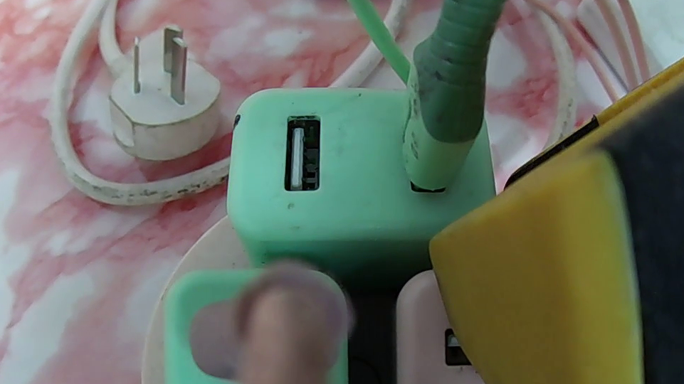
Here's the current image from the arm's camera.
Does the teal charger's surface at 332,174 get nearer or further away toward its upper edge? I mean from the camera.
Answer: Further away
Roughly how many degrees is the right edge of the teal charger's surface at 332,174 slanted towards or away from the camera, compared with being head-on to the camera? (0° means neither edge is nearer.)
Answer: Towards by 2 degrees
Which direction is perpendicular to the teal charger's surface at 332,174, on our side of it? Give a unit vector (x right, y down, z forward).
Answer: x=-0.01, y=-0.36, z=-0.93
